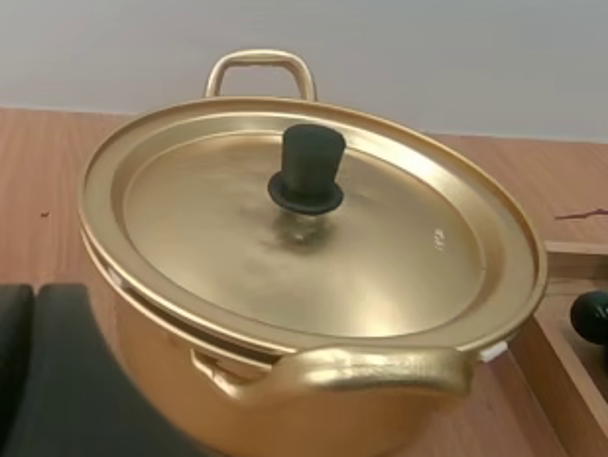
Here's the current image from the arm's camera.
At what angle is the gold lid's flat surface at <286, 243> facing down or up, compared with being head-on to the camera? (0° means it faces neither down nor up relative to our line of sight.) 55 degrees up
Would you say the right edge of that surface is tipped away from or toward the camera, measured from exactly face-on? away
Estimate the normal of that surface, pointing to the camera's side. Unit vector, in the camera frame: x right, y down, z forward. [0.15, -0.82, -0.56]
